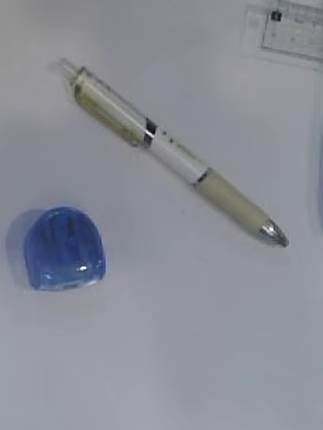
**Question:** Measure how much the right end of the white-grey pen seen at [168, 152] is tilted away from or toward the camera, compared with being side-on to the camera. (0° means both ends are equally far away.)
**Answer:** 3° away

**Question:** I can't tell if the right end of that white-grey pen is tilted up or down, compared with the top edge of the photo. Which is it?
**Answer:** Down

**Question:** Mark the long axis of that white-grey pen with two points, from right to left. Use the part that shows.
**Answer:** [288, 245] and [57, 66]

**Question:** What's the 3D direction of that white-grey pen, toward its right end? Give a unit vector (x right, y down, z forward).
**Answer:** x=0.75, y=0.65, z=0.10

